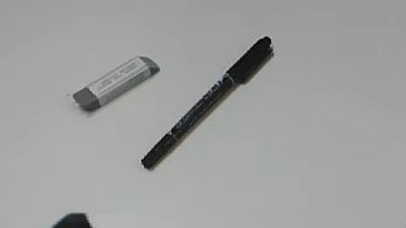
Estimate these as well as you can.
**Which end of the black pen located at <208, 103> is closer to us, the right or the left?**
Left

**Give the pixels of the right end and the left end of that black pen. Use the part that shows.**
<272, 41> and <143, 166>

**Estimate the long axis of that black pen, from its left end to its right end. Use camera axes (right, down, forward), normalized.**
x=0.65, y=-0.64, z=0.41

